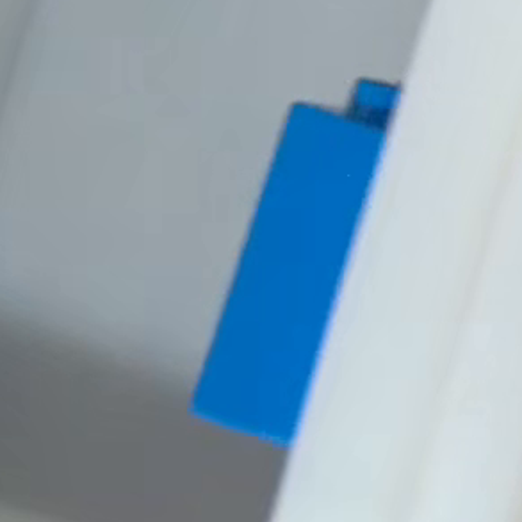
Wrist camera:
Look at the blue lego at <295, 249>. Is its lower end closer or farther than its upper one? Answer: farther
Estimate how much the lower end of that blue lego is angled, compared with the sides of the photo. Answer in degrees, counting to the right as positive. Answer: -18
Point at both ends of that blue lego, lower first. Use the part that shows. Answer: <236, 437> and <352, 73>
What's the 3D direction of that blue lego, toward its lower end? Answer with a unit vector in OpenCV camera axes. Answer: (-0.25, 0.95, 0.19)
